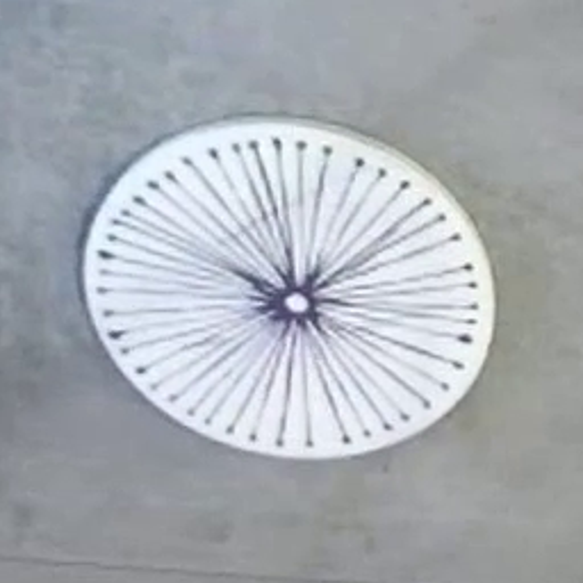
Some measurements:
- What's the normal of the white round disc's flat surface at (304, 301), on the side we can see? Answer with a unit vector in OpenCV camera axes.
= x=-0.15, y=0.46, z=-0.88
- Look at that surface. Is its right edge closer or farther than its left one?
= closer
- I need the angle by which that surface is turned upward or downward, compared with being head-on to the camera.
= 28° downward
